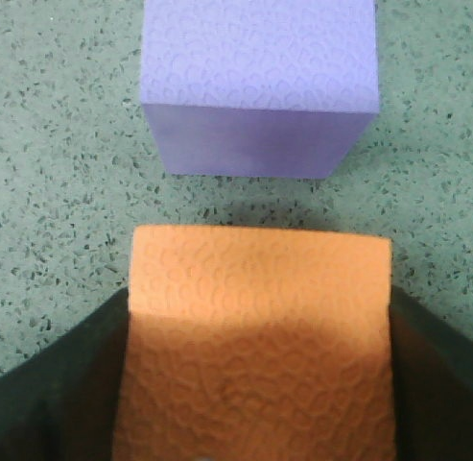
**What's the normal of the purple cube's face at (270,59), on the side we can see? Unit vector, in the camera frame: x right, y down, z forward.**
x=0.01, y=-0.17, z=-0.99

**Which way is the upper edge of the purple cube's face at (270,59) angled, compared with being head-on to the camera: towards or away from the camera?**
Away

